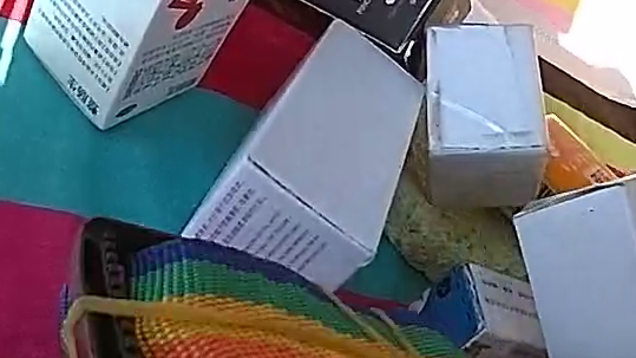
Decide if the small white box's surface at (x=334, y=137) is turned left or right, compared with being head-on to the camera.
right

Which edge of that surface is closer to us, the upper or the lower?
lower

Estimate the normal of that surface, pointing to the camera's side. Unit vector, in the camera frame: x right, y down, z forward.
x=0.51, y=-0.60, z=-0.62

